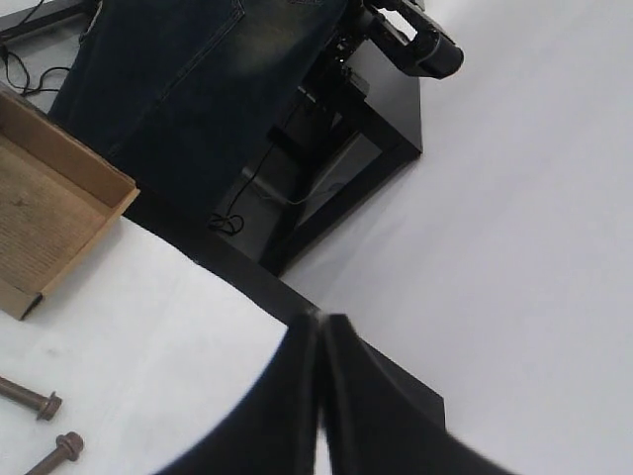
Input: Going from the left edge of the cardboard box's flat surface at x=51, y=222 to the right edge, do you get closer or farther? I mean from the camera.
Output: farther
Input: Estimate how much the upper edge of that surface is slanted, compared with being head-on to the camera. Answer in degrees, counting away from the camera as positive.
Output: 38
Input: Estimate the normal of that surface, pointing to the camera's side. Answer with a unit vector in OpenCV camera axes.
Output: (0.62, -0.57, -0.54)
